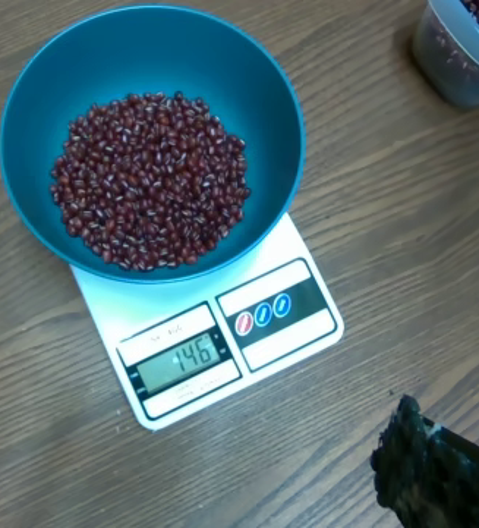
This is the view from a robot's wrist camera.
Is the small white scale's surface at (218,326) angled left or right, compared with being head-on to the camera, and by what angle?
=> right by 9°
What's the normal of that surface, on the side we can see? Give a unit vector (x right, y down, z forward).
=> [0.19, -0.16, -0.97]
